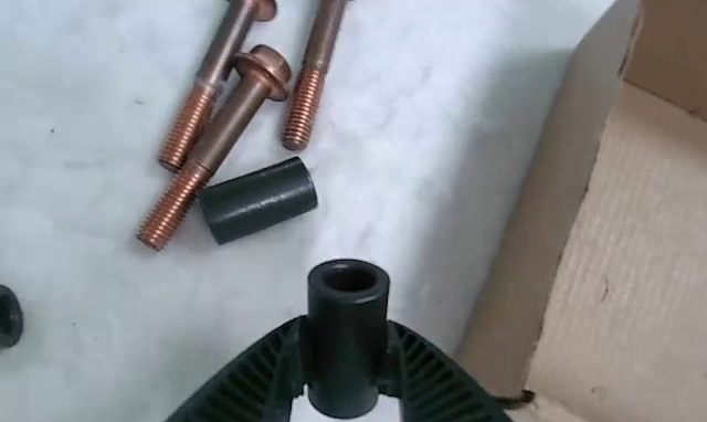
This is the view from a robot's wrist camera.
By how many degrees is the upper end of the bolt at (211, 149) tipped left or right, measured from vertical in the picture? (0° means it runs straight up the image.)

right by 34°

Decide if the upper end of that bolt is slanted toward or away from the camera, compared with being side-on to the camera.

away

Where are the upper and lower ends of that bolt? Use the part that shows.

(276, 52) and (147, 244)

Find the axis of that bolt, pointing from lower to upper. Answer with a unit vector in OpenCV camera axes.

[0.48, -0.83, 0.29]

